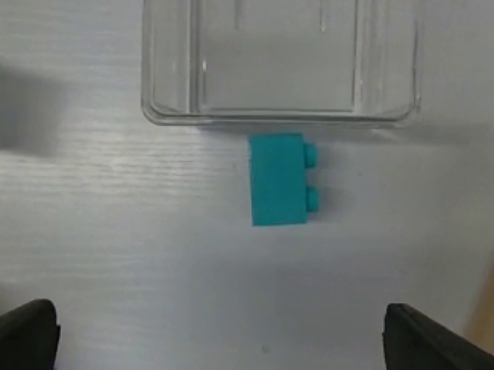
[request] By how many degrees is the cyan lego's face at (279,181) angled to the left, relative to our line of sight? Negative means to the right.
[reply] 0
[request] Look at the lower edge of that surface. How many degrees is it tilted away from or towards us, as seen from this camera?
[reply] Away by 3 degrees.
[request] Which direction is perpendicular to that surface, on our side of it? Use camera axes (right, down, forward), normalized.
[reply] [-0.05, 0.05, -1.00]
